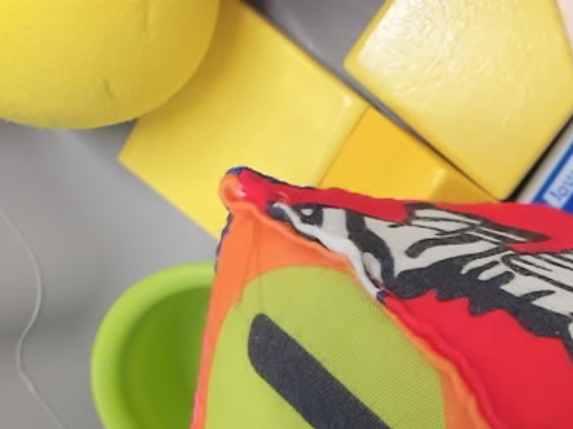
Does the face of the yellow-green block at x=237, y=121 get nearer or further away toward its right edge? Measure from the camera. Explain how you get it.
Normal (right, down, forward): [-0.34, -0.01, -0.94]
Result: nearer
